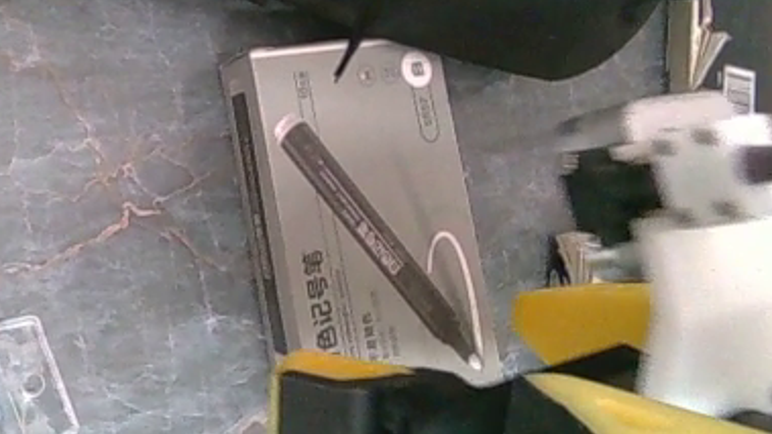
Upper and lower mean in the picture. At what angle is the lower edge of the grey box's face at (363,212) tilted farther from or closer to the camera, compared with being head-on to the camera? 3 degrees closer to the camera
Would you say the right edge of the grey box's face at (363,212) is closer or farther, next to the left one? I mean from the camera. farther
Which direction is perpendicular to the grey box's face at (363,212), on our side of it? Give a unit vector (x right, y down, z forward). x=0.58, y=-0.04, z=-0.81
